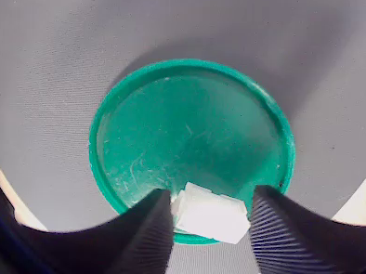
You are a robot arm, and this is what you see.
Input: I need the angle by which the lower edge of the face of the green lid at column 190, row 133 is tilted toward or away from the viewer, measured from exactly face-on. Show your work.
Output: Normal (right, down, forward): [0.01, 0.20, -0.98]
Result: 10 degrees away.
